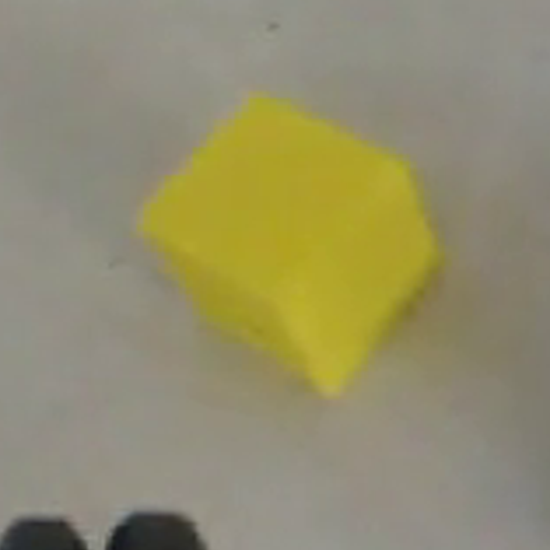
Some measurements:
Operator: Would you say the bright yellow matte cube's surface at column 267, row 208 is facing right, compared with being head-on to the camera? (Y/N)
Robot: N
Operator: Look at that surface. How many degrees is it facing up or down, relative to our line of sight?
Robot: Up by 36°
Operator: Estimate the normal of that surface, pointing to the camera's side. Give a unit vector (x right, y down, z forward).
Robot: x=-0.28, y=-0.53, z=-0.80
